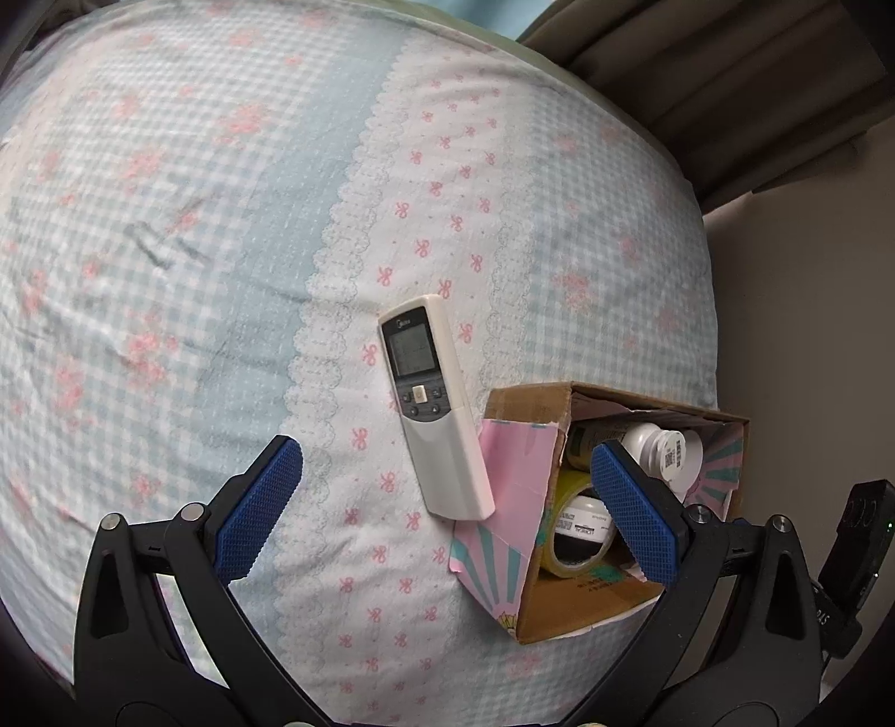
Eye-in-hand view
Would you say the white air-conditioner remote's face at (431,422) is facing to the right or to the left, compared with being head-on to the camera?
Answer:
Left
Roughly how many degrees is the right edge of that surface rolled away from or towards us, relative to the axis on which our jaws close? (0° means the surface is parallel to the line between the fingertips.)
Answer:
41 degrees towards
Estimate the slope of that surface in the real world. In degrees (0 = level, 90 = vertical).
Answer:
64 degrees
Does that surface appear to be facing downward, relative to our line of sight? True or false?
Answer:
True
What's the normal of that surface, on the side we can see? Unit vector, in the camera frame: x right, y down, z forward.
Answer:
x=-0.65, y=0.16, z=-0.74
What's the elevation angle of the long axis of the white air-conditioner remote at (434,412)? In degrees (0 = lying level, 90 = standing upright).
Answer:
1 degree
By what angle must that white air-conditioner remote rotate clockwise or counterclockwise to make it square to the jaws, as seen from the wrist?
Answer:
Turn it 14 degrees CW
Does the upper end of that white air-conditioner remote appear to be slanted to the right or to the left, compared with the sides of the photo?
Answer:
Left
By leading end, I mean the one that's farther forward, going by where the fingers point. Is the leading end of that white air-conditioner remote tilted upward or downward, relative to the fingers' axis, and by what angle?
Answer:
71 degrees up
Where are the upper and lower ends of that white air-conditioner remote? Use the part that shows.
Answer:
(409,298) and (461,525)
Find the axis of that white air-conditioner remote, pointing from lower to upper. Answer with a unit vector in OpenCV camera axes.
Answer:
x=-0.22, y=-0.98, z=-0.01
